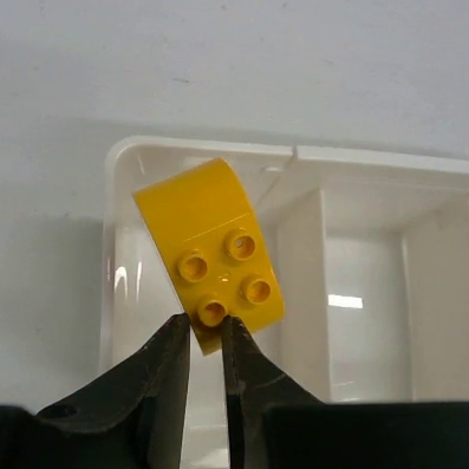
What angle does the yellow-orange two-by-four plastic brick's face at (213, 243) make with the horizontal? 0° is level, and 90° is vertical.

14°

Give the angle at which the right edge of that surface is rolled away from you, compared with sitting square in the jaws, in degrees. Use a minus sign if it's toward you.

7

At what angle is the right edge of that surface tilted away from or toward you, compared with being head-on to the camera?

away by 5°

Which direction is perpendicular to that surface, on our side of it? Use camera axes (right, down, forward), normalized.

(0.13, -0.02, -0.99)

